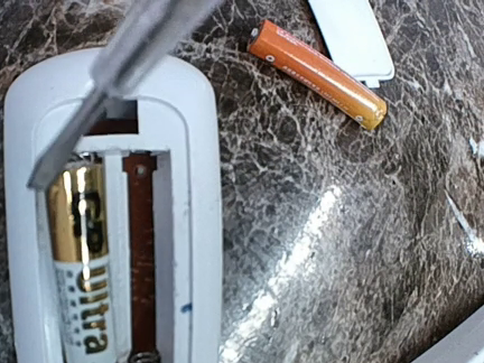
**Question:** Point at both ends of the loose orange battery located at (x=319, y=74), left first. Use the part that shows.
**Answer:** (x=253, y=33) and (x=381, y=122)

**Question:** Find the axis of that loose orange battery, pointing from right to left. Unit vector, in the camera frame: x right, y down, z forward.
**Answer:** x=-0.84, y=-0.44, z=-0.32

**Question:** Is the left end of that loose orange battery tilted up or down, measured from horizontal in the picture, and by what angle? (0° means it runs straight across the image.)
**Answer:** 35 degrees up

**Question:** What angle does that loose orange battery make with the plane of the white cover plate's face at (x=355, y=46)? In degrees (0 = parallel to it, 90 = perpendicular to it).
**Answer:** 1 degree

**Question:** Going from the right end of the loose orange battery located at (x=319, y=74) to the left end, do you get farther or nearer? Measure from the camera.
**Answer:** Nearer

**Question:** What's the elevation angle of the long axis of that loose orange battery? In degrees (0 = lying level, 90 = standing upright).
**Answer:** 0 degrees

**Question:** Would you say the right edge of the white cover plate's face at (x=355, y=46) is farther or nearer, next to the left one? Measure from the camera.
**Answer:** Farther

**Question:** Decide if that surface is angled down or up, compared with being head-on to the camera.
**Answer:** Up

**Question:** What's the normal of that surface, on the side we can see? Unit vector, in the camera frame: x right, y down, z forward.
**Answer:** x=0.42, y=-0.10, z=-0.90

